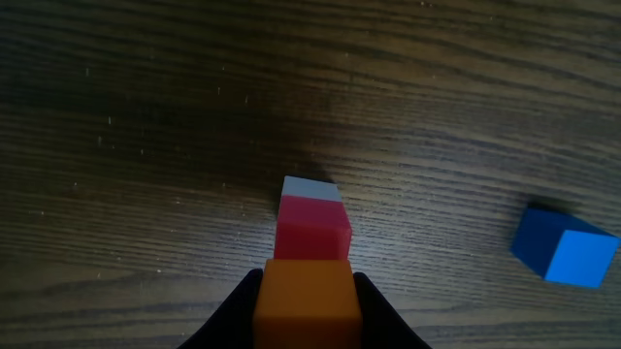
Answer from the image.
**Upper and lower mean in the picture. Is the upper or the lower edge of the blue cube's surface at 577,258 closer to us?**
the upper edge

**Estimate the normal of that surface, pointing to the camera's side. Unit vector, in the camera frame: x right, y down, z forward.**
[0.00, 0.23, -0.97]

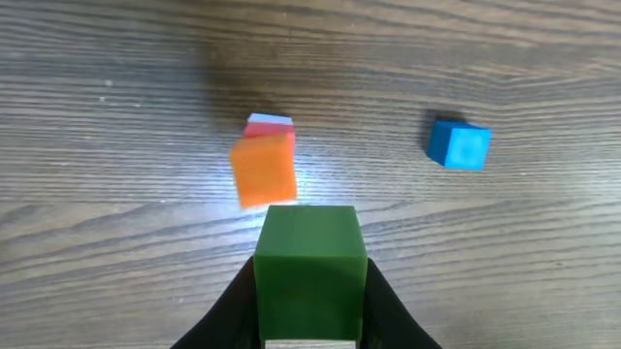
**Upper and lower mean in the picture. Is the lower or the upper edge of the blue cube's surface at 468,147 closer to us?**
the upper edge

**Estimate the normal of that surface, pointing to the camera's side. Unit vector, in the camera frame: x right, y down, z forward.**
[0.07, 0.30, -0.95]

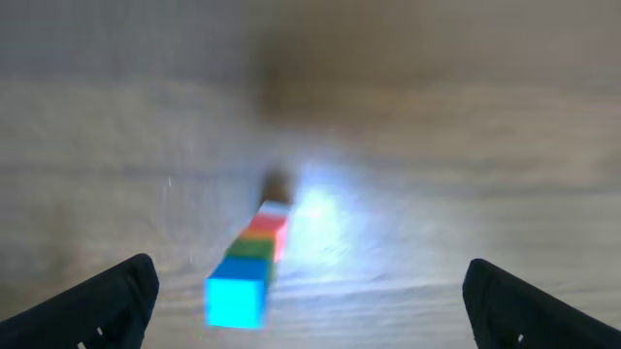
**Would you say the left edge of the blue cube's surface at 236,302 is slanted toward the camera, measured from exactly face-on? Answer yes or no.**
no

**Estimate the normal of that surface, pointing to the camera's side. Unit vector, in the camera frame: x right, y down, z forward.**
[-0.11, -0.03, -0.99]

